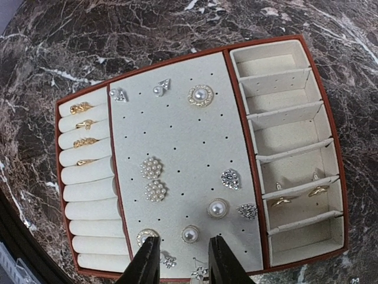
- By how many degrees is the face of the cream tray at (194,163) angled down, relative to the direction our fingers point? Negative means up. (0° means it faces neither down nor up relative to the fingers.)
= -33
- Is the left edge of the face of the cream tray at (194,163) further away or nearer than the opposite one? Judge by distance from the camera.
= further away
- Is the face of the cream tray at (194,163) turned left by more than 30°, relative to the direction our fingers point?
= no
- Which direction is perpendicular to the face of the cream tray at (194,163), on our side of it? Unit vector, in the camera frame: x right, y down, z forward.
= (-0.20, -0.12, -0.97)
